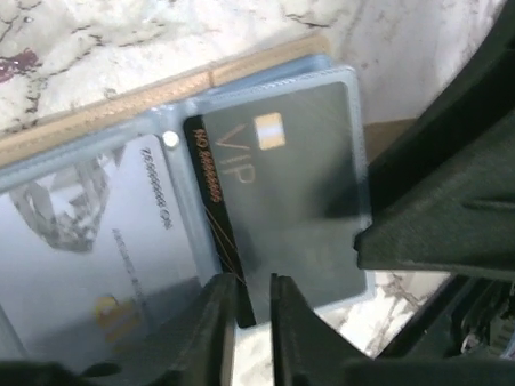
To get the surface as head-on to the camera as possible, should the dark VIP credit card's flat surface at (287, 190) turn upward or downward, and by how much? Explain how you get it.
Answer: Normal (right, down, forward): x=0.25, y=0.28, z=-0.93
Result: turn it 17° upward
